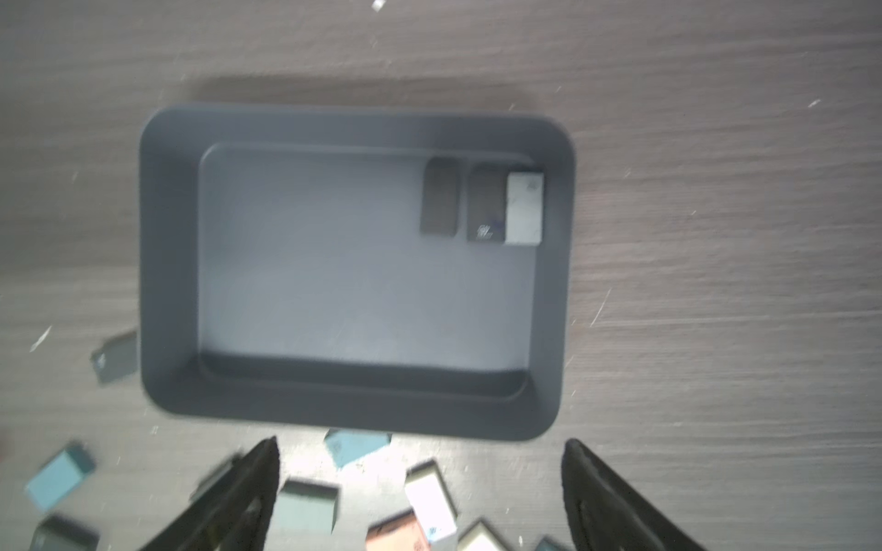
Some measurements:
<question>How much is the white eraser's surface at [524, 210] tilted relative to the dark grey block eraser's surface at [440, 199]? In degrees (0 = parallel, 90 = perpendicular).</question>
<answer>6 deg</answer>
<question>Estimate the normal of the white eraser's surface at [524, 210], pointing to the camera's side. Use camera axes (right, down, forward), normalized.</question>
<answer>[0.03, 0.05, -1.00]</answer>
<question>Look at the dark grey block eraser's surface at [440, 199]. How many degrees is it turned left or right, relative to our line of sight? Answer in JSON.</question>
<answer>{"direction": "left", "degrees": 3}</answer>
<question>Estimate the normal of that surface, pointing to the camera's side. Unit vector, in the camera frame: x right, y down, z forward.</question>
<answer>[-0.06, 0.10, -0.99]</answer>
